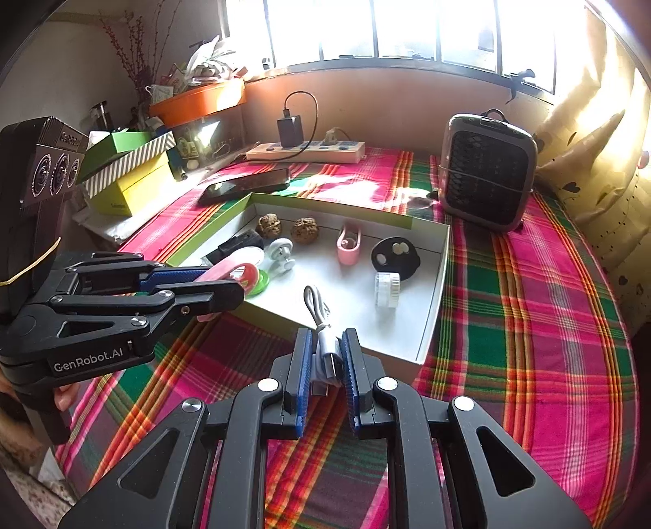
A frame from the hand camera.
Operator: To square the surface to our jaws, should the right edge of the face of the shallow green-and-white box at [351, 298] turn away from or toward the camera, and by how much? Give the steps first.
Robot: Normal (right, down, forward): [-0.10, -0.73, -0.68]
Line between the fingertips: [1.00, 0.00, 0.01]
Result: turn it away from the camera by 6 degrees
